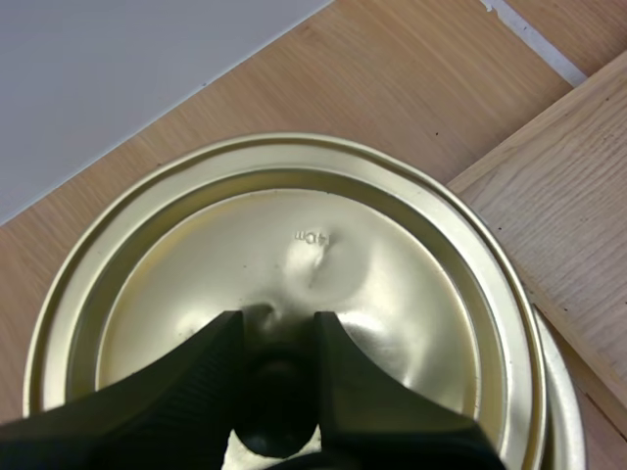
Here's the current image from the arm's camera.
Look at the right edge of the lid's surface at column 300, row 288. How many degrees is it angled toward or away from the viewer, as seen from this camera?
5 degrees toward

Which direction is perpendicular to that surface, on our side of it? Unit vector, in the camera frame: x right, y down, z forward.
[-0.05, -0.13, -0.99]

